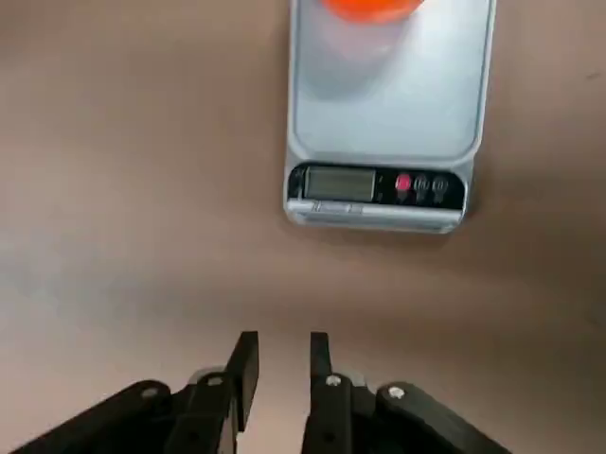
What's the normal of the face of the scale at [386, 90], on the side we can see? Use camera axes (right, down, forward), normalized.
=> [-0.07, 0.15, -0.99]
